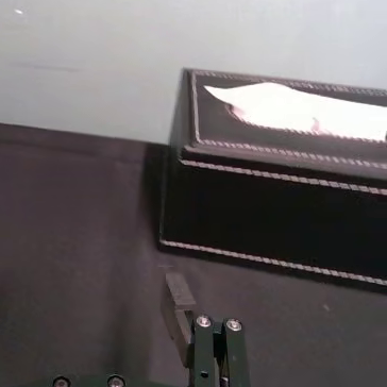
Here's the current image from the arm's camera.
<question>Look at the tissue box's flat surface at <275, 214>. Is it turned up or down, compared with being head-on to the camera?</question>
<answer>down</answer>
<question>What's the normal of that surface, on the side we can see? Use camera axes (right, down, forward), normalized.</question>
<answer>x=0.01, y=0.64, z=-0.77</answer>
